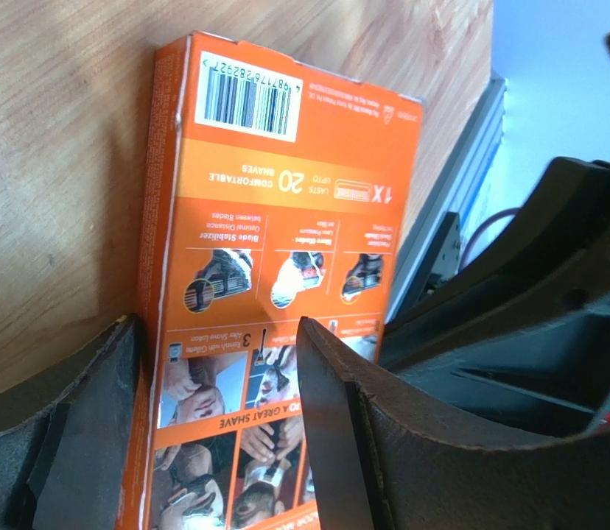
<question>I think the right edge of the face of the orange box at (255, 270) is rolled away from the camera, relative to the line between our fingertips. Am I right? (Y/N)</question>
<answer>Y</answer>
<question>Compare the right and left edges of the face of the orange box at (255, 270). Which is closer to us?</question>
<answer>the left edge</answer>
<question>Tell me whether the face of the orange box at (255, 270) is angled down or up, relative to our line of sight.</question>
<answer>down</answer>
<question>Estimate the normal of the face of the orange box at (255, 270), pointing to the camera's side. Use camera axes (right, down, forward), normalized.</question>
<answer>(0.67, 0.21, -0.71)</answer>
